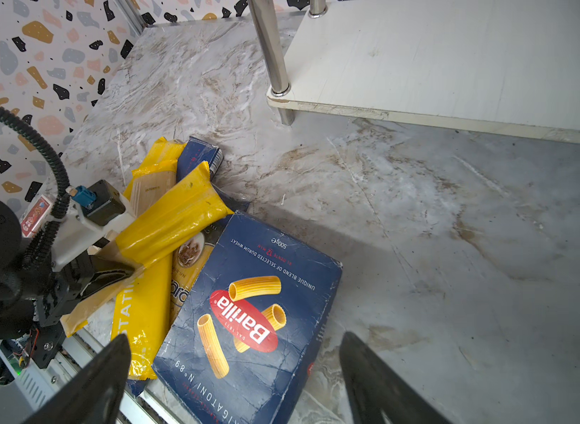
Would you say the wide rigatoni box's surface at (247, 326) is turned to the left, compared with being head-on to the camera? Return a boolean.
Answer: True
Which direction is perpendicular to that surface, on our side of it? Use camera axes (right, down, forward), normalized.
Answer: (-0.17, -0.36, -0.92)
